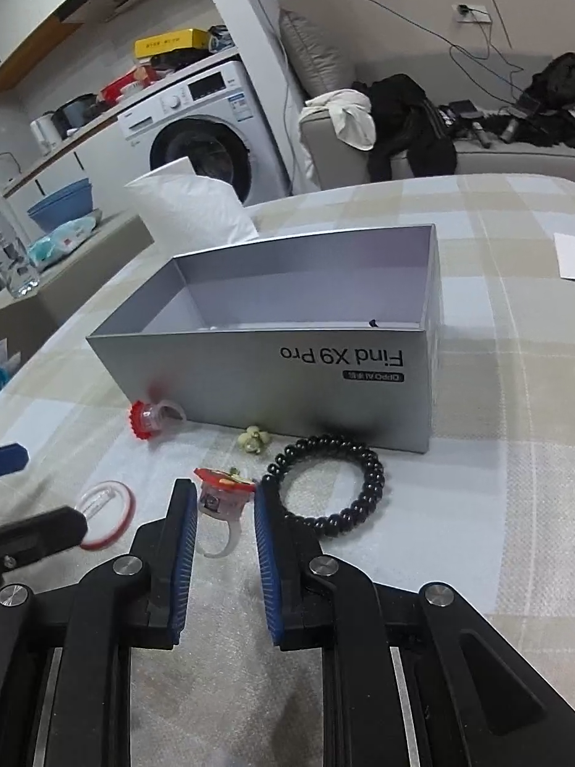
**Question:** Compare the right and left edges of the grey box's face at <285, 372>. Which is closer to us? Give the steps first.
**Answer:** Normal (right, down, forward): [-0.37, 0.68, -0.64]
Result: Right.

